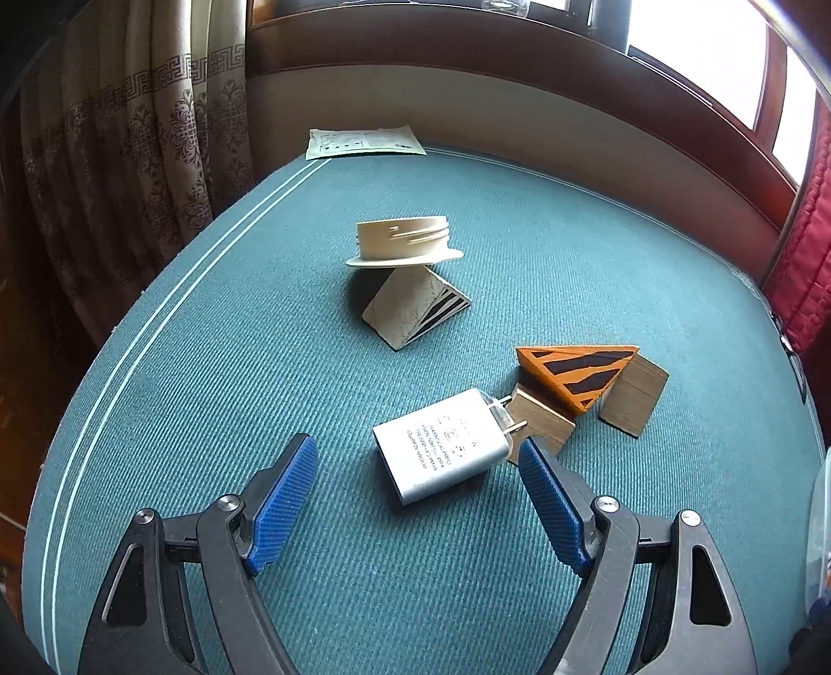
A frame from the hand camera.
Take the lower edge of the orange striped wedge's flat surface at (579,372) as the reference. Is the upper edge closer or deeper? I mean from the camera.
Deeper
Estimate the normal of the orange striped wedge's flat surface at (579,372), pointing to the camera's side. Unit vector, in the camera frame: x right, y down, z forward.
(-0.32, -0.34, -0.89)
